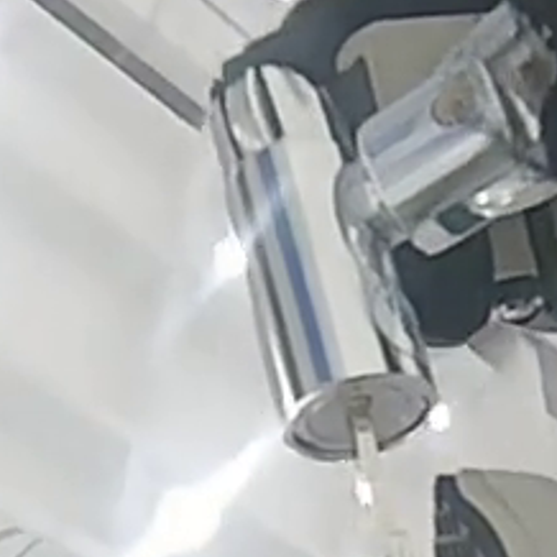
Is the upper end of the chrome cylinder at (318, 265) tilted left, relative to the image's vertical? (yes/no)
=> Yes.
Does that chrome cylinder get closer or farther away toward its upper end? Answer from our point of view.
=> Farther away.
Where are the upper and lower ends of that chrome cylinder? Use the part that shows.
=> (263, 66) and (370, 452)
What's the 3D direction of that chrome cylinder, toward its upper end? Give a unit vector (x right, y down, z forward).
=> [-0.19, -0.74, 0.64]
